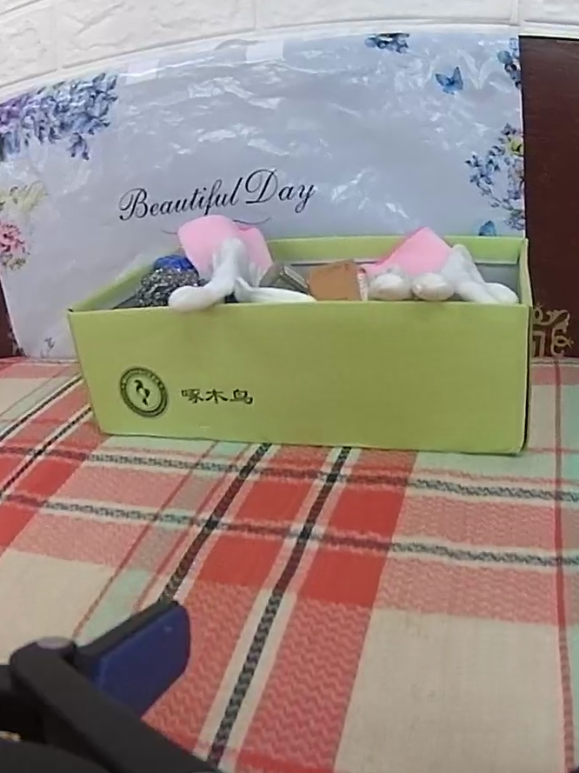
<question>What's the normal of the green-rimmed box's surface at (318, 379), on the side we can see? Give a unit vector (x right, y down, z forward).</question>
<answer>[-0.30, 0.47, -0.83]</answer>
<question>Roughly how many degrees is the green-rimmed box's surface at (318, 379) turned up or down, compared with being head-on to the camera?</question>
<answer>29° down</answer>
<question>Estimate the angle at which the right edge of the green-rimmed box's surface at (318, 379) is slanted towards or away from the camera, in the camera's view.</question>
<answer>18° towards</answer>
